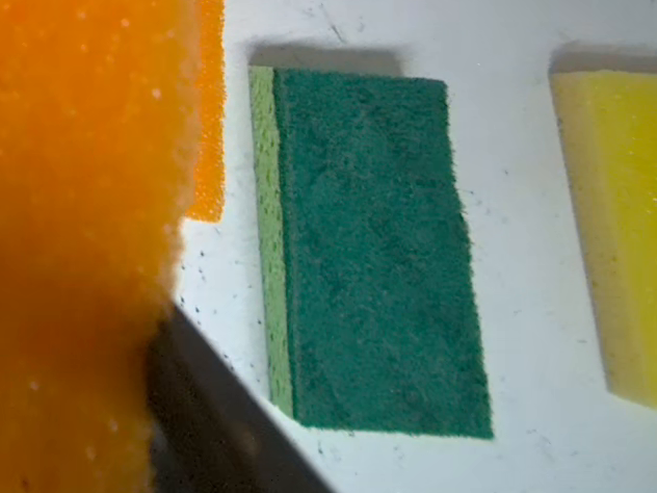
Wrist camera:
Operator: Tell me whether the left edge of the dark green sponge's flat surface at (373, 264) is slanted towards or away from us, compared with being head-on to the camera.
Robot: towards us
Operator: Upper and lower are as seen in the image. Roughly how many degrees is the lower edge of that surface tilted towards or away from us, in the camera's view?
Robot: away from us by 7 deg
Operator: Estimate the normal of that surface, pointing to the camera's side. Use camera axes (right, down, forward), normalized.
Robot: x=0.58, y=0.09, z=-0.81
